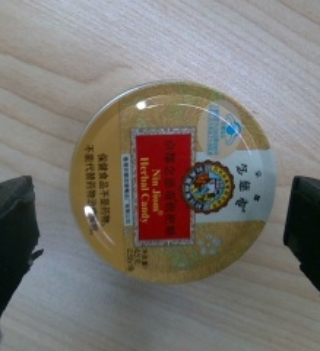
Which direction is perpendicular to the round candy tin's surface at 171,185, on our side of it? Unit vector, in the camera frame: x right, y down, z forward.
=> (0.10, 0.22, -0.97)
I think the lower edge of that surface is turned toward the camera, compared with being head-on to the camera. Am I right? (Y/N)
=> N
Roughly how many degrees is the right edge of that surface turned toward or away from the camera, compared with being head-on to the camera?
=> 8° away from the camera.
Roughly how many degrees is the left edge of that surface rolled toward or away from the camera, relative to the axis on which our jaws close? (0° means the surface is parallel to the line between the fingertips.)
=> 1° toward the camera.
